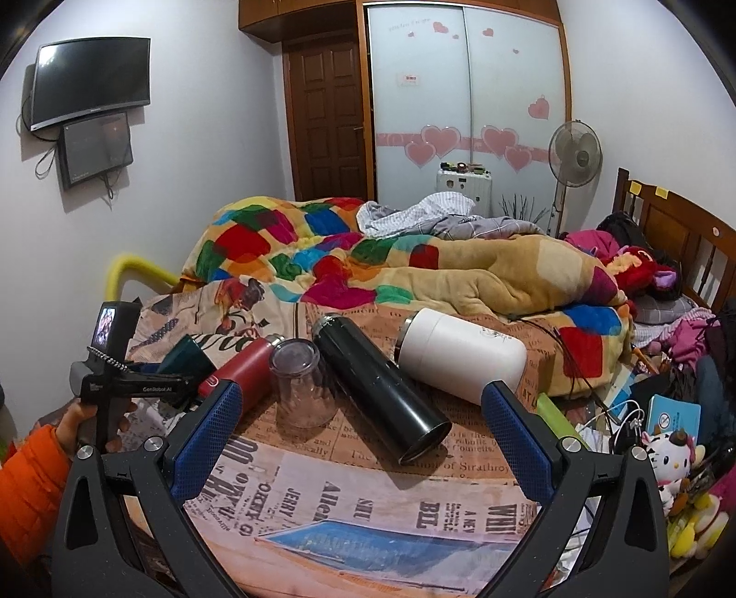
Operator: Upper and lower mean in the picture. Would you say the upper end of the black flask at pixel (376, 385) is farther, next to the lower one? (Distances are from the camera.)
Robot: yes
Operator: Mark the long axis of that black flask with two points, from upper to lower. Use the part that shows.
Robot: (320, 319) and (434, 449)
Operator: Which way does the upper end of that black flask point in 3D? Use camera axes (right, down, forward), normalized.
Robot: x=-0.54, y=-0.47, z=0.70
